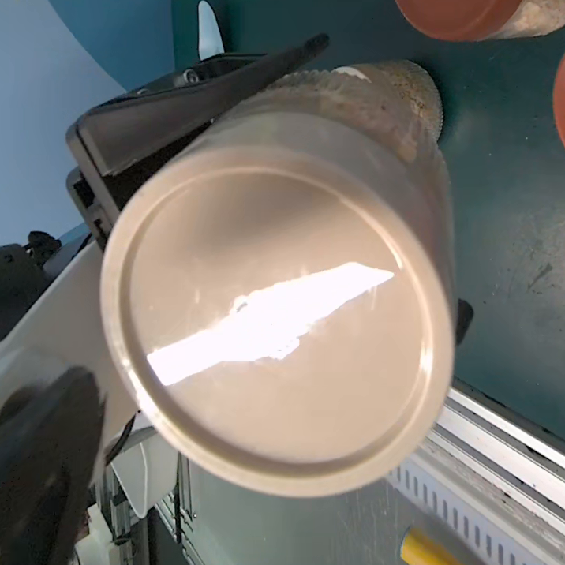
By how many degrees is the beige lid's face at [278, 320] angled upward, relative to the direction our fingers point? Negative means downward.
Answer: 16
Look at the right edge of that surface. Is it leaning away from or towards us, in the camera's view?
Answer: Towards
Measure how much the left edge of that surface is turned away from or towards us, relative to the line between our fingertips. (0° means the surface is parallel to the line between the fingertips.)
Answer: Away by 13 degrees
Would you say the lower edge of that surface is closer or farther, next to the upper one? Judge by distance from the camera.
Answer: Farther
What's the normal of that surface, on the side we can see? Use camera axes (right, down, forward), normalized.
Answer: (-0.32, 0.46, -0.83)
